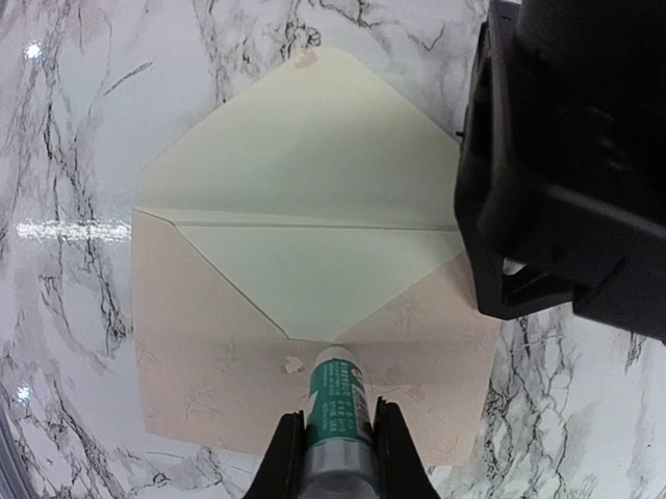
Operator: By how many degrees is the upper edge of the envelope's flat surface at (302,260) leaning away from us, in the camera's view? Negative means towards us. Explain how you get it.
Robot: Normal (right, down, forward): [-0.02, 0.10, -1.00]
Result: -7
